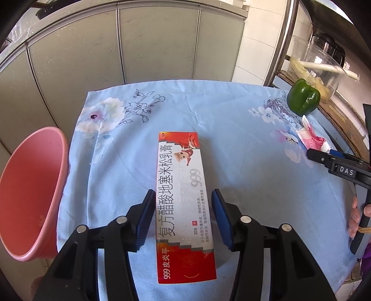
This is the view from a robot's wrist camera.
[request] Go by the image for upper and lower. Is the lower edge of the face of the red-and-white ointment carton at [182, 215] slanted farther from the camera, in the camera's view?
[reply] no
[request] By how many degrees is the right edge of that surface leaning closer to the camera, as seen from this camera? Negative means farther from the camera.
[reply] -4
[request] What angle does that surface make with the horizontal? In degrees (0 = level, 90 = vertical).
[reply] 3°
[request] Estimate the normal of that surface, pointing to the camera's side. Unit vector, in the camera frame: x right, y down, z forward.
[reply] x=0.08, y=-0.64, z=-0.77
